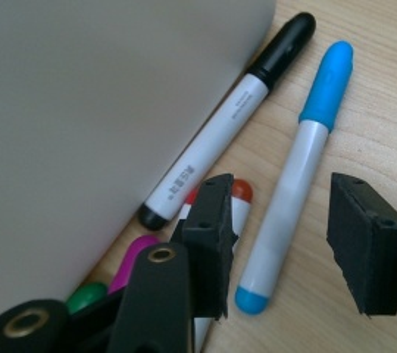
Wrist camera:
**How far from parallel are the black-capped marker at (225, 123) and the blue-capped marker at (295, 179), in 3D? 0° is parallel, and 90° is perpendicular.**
16 degrees.

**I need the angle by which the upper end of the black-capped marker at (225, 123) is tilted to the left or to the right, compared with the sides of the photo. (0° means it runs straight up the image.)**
Right by 38 degrees.

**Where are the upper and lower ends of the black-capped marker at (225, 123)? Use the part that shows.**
(311, 15) and (144, 225)

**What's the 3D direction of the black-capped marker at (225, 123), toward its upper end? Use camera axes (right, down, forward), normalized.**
(0.61, -0.79, 0.03)

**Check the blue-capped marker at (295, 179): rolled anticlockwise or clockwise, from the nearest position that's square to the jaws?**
Clockwise.

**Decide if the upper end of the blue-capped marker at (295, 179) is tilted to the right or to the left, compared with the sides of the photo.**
Right.

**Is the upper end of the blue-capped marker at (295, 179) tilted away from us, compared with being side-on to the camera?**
Yes.

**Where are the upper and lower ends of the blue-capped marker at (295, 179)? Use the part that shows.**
(344, 41) and (247, 313)

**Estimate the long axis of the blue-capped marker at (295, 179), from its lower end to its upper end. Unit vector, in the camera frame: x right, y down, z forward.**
(0.38, -0.92, 0.12)

